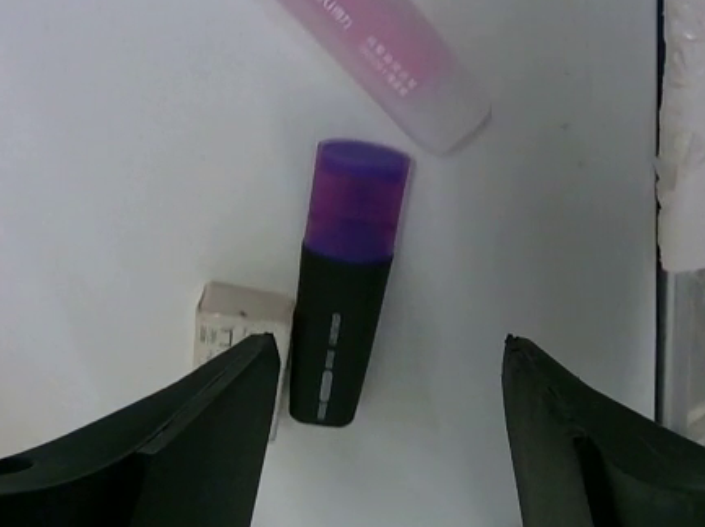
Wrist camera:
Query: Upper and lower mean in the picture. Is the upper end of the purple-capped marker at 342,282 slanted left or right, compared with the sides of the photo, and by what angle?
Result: Right by 9°.
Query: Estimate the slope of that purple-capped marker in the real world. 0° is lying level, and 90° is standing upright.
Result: 0°.
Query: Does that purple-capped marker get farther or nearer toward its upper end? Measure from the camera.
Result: Nearer.
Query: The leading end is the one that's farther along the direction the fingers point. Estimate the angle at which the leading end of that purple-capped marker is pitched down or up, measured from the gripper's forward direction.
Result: Up by 72°.
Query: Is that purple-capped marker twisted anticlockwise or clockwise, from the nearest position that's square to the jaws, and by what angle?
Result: Clockwise by 12°.
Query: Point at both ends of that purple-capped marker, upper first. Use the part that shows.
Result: 365,142 and 319,424
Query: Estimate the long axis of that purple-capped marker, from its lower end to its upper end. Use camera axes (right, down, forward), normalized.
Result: (0.14, -0.84, -0.52)
